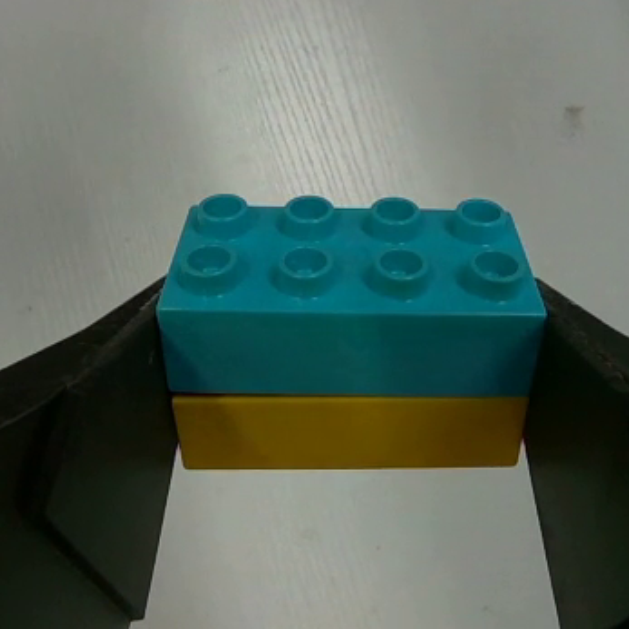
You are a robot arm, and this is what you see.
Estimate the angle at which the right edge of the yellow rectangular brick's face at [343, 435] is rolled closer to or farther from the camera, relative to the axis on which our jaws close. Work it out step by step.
Normal (right, down, forward): x=-0.02, y=0.67, z=-0.74
Line between the fingertips: x=1.00, y=0.00, z=-0.07
Result: 2° farther from the camera.
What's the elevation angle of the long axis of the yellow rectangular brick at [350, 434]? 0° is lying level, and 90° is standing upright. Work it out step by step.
Ends: left [172, 434]; right [529, 434]
Axis, right to left (right, down, forward): x=-1.00, y=-0.01, z=0.01
Up: x=0.19, y=-0.07, z=-0.98
Result: 12°.
